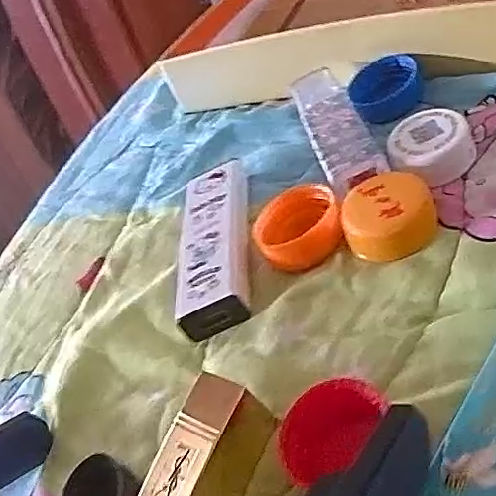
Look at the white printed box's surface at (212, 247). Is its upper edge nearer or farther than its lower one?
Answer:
Farther.
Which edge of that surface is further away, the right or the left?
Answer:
Left.
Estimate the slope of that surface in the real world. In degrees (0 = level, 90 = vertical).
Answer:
1°.
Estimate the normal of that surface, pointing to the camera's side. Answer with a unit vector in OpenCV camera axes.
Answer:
(-0.49, -0.66, -0.57)
